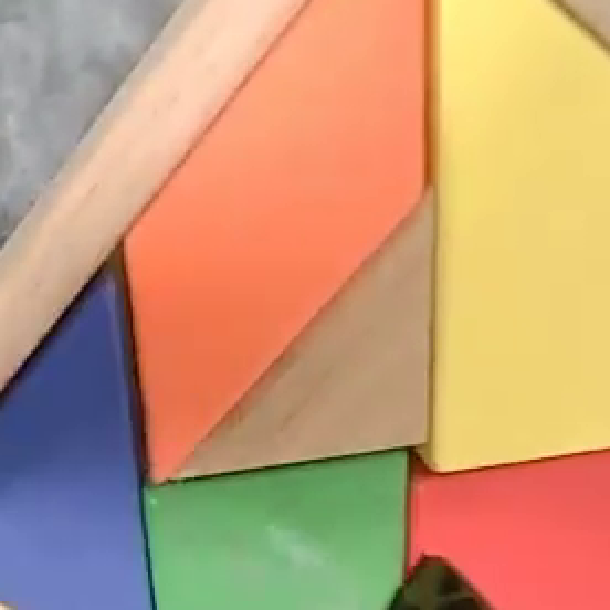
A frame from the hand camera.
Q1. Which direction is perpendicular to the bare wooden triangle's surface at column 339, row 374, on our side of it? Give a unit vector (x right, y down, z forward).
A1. [0.26, 0.35, -0.90]

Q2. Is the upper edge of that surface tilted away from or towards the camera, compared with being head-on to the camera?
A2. Towards

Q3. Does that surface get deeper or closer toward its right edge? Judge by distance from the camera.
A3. Deeper

